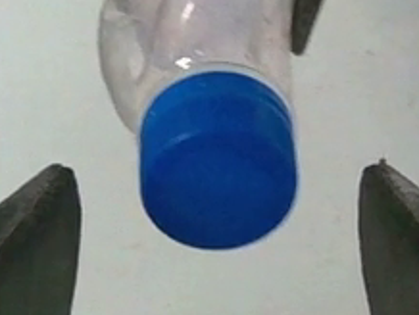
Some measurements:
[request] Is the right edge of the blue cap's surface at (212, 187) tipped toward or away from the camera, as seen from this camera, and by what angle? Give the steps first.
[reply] Normal (right, down, forward): (0.01, 0.48, -0.88)
Result: 1 degree away
